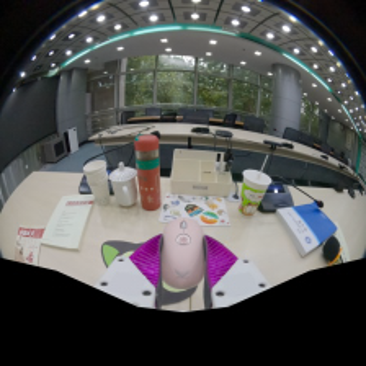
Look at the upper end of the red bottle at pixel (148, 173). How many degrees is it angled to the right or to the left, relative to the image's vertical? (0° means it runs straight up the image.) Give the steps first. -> Ends: upper (146, 135); lower (151, 210)
Result: Left by 4 degrees
